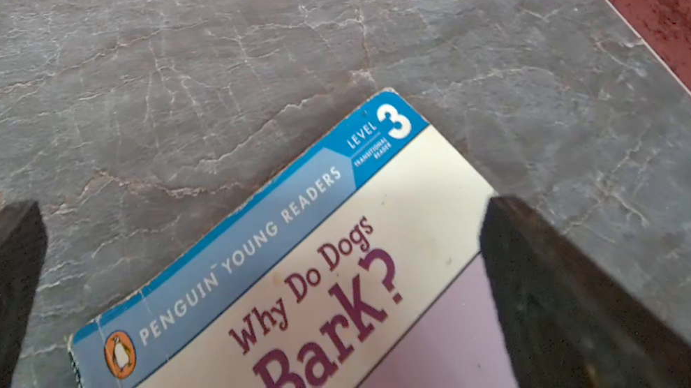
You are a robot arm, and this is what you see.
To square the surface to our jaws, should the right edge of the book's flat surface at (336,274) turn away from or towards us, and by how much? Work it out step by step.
Normal (right, down, forward): [0.10, -0.29, -0.95]
Line between the fingertips: [0.99, -0.03, 0.17]
Result: Turn it away from us by 3 degrees.
